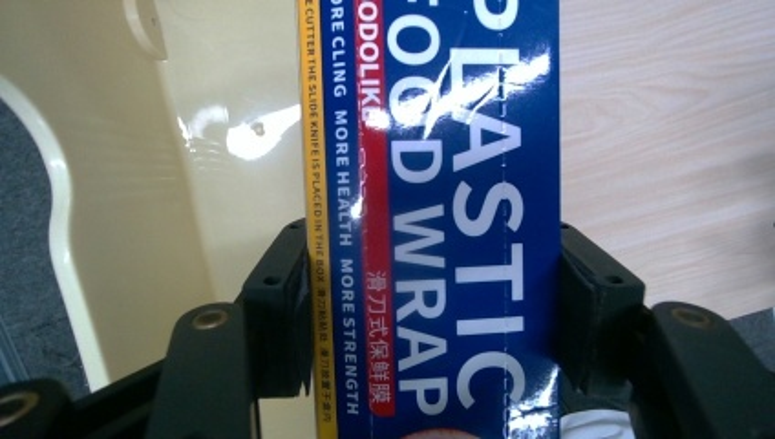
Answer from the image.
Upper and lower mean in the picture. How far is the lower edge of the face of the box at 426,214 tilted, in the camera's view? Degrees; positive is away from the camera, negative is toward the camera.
3
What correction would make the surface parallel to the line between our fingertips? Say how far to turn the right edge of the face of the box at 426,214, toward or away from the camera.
turn it toward the camera by 3 degrees
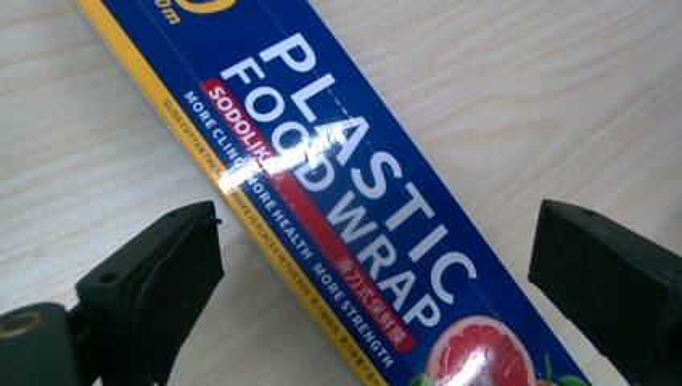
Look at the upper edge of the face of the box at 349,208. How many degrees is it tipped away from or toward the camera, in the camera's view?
away by 6 degrees
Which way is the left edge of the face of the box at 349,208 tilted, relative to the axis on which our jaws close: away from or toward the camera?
toward
